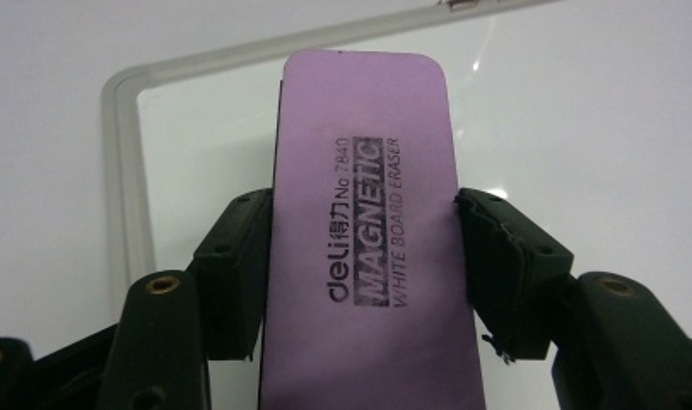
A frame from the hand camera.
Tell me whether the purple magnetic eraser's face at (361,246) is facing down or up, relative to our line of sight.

Up

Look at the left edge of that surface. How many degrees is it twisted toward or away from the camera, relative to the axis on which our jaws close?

2° toward

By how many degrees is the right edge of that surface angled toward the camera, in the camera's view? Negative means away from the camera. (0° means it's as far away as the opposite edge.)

-7

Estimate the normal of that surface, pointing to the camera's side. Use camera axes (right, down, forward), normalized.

x=0.08, y=-0.37, z=-0.93

